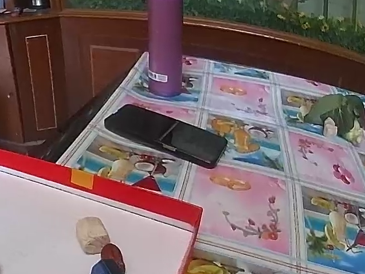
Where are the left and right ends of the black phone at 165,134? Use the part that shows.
106,113 and 222,157
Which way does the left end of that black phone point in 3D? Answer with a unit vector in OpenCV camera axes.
(-0.92, -0.32, 0.25)
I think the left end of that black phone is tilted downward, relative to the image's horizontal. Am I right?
nope
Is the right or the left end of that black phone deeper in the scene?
the left end
